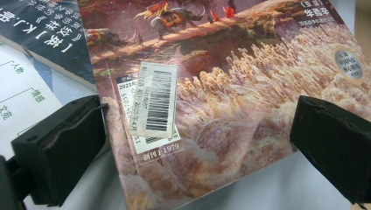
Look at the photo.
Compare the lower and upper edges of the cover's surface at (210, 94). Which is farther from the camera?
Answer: upper
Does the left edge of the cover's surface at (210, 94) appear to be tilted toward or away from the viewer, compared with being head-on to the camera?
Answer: toward
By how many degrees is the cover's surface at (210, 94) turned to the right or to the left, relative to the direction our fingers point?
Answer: right by 13°
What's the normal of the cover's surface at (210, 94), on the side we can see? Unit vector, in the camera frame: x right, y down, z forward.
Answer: (0.18, -0.38, -0.91)
